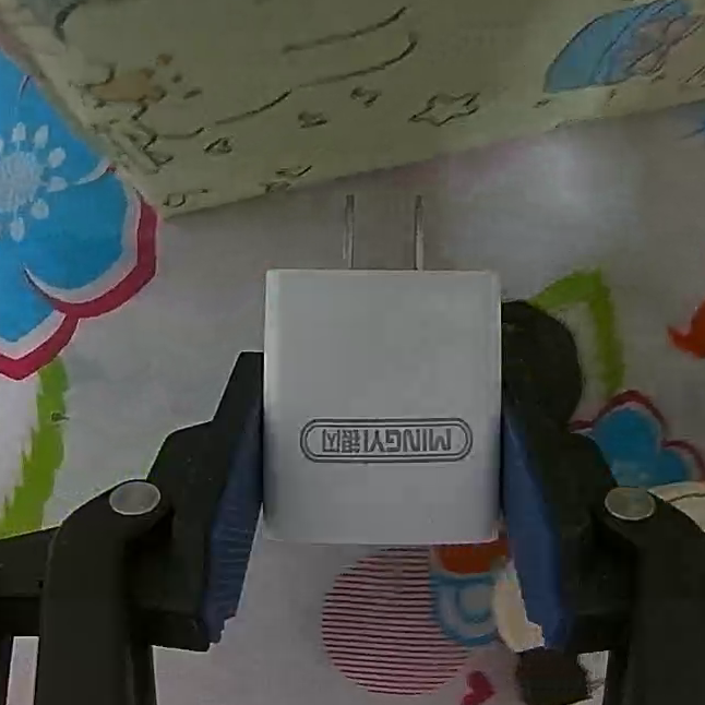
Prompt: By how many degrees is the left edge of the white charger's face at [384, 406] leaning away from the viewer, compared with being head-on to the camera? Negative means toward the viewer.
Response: 0

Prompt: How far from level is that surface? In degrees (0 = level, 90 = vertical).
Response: 1°

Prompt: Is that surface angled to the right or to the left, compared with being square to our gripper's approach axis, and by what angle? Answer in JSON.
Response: {"direction": "left", "degrees": 2}

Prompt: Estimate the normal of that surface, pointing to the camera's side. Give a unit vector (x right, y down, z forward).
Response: [-0.05, -0.06, -1.00]

